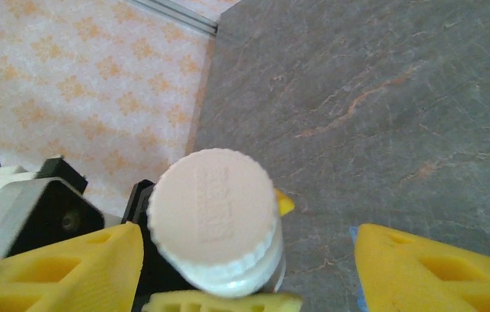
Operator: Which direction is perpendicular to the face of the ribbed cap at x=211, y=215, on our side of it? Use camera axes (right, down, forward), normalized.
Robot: x=-0.10, y=-0.48, z=-0.87
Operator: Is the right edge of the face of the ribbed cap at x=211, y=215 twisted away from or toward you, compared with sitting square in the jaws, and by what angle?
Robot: toward me by 5°
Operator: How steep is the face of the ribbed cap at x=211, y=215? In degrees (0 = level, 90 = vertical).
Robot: 50°
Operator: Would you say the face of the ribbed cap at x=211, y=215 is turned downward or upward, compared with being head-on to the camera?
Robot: upward
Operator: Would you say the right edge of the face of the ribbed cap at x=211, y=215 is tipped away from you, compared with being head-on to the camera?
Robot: no
